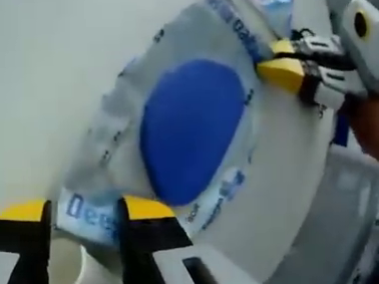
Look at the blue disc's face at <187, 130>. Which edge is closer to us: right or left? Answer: Left.
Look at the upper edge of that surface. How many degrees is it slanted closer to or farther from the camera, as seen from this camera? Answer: 2° closer.
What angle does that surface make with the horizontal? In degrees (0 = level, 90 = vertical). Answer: 2°.
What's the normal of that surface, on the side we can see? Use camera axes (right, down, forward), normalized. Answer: [0.60, 0.08, -0.80]
